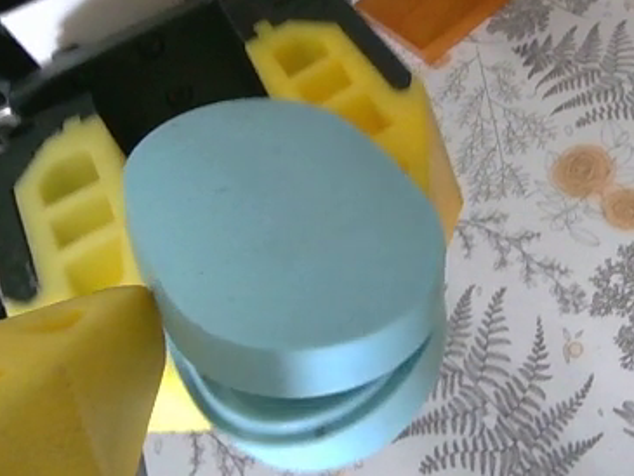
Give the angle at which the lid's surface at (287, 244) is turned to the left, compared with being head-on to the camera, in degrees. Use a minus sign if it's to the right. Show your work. Normal (right, down, forward): [-0.13, -0.57, -0.81]
Result: 11
